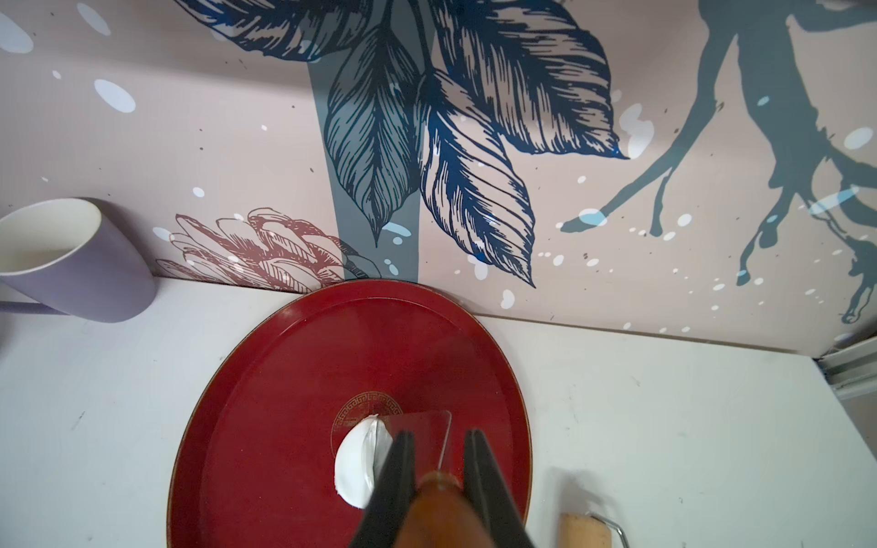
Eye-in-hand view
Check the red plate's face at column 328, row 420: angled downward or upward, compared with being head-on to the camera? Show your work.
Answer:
Normal (right, down, forward): [0.10, -0.58, -0.81]
Result: Upward.
